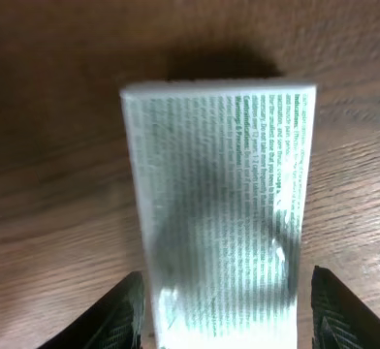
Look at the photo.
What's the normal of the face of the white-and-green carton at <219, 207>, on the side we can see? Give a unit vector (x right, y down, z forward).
x=-0.06, y=0.32, z=-0.95

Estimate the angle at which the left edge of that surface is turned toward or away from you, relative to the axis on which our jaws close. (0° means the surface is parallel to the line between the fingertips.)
1 degree toward

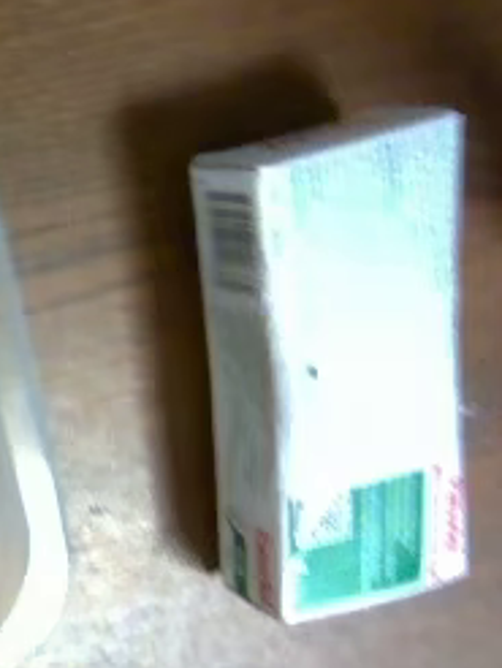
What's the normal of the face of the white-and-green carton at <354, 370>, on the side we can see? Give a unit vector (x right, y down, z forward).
x=0.63, y=0.20, z=-0.75

